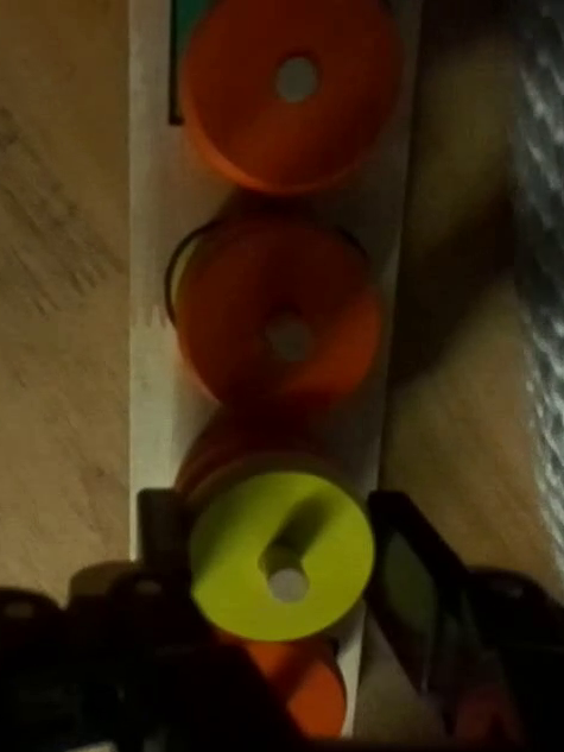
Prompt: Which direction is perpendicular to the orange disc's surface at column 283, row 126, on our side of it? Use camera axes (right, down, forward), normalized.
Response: x=0.07, y=0.28, z=-0.96

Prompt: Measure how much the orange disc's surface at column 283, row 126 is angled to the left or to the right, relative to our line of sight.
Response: 4 degrees right

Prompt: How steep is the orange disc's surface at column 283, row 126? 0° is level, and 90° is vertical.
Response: 3 degrees

